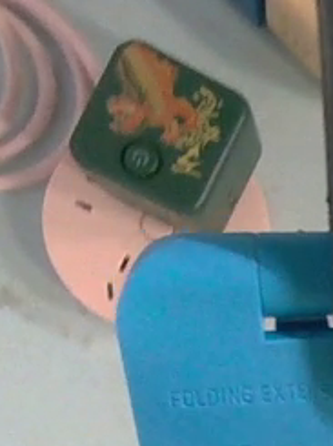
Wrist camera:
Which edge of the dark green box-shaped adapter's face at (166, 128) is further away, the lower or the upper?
upper
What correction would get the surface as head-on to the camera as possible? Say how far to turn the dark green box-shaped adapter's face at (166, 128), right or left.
turn it right by 11 degrees
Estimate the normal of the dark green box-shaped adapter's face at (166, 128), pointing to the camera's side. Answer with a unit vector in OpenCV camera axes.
[-0.19, -0.20, -0.96]
